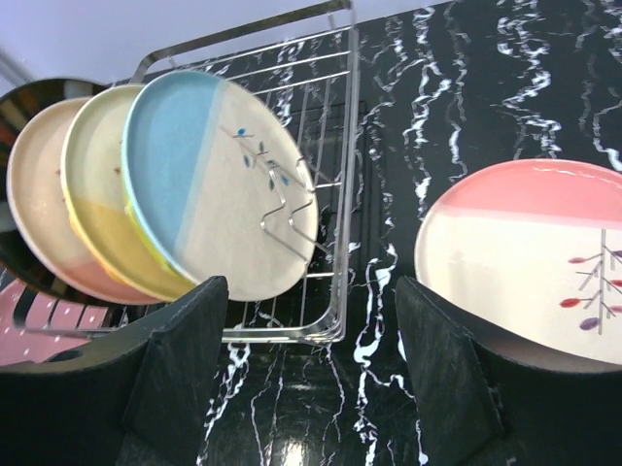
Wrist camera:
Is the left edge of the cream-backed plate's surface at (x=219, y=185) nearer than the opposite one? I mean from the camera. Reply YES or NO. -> YES
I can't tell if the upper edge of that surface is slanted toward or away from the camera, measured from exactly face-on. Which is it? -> Away from the camera.
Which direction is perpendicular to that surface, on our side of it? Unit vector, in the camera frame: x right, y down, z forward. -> (0.74, -0.28, -0.61)
